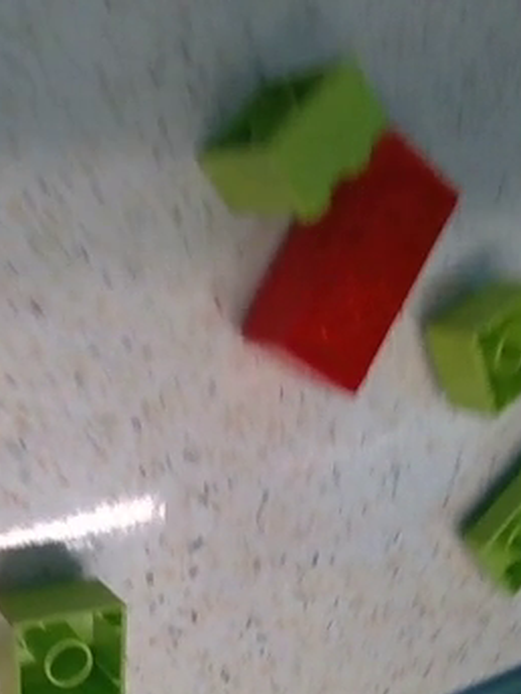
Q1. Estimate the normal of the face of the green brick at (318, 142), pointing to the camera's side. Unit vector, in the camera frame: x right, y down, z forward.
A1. x=0.56, y=0.15, z=-0.81

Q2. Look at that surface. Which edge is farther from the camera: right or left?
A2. right

